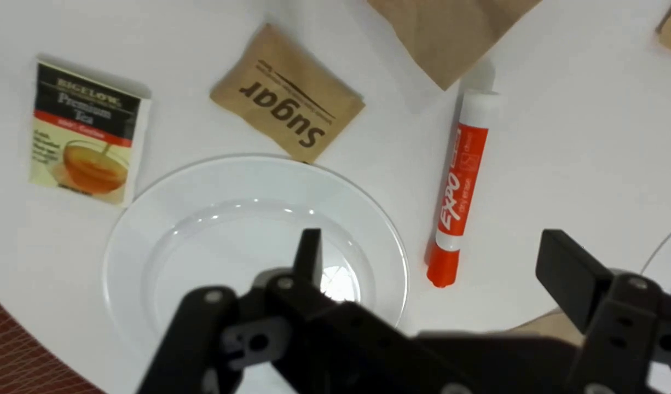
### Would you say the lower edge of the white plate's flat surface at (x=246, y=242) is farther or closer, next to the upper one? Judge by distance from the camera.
farther

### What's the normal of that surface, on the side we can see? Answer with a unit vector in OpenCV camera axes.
x=0.07, y=0.41, z=-0.91

